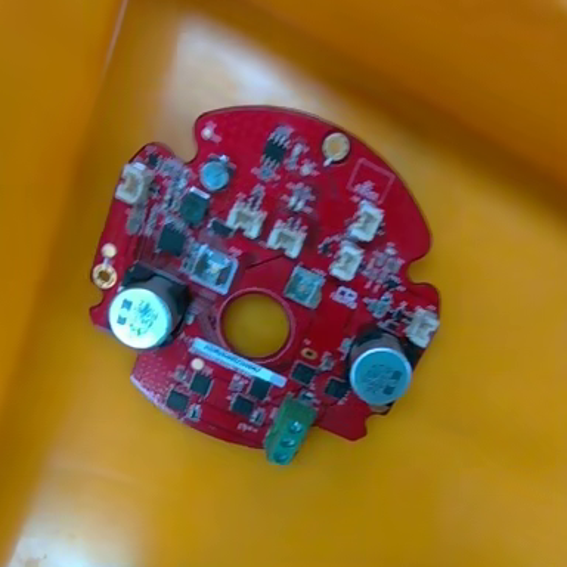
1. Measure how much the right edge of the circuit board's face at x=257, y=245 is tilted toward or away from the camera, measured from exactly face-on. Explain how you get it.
Normal (right, down, forward): [-0.07, 0.20, -0.98]
Result: toward the camera by 6 deg
